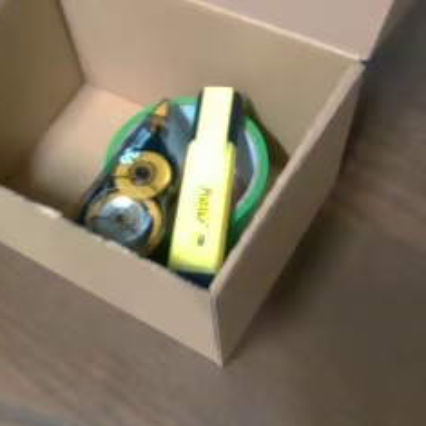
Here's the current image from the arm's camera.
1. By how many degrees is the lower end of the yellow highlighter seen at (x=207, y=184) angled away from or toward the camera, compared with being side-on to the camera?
30° toward
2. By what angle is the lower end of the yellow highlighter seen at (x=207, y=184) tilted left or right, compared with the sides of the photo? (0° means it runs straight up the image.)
8° left
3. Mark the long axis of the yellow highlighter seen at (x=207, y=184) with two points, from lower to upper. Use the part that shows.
(x=194, y=276) and (x=221, y=86)
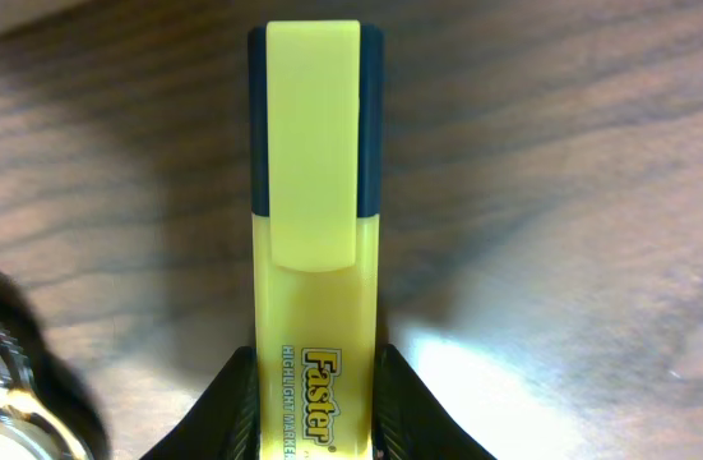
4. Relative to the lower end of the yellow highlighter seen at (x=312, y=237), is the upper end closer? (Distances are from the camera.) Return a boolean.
true
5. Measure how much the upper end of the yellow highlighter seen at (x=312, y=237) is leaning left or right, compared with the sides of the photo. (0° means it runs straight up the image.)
1° left
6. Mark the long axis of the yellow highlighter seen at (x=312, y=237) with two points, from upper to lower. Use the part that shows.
(x=308, y=20) and (x=315, y=459)
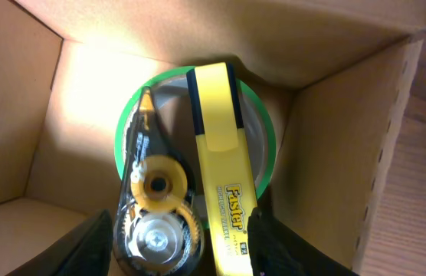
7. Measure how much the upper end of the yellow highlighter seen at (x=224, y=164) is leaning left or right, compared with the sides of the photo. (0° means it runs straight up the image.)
6° left
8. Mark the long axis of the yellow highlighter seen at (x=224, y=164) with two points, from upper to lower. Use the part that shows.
(x=212, y=64) and (x=235, y=275)
